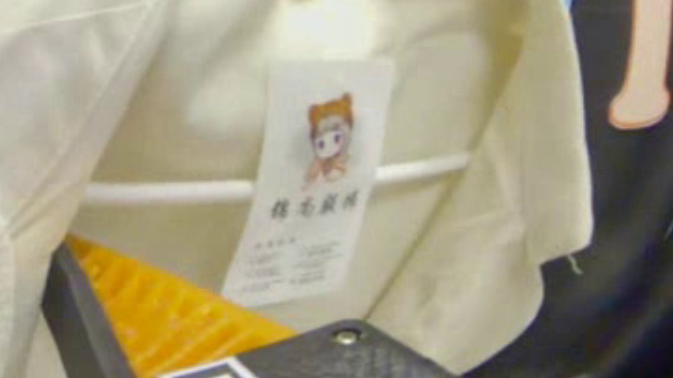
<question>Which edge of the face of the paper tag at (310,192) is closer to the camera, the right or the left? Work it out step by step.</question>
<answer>Normal (right, down, forward): x=0.71, y=0.25, z=-0.66
Result: The left edge</answer>
